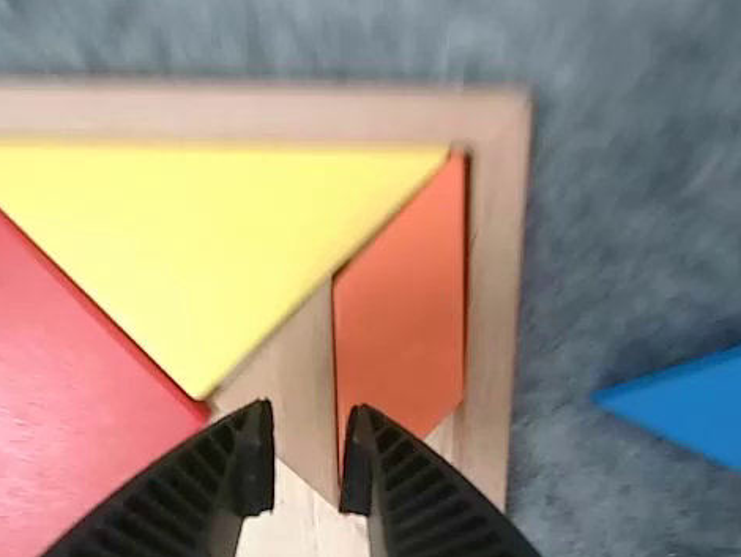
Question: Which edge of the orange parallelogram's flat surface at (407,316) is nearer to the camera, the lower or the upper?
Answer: upper

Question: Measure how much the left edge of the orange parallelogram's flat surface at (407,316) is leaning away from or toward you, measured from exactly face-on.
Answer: toward by 7 degrees

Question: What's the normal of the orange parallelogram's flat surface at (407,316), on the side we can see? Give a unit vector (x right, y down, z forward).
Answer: [0.07, 0.13, -0.99]

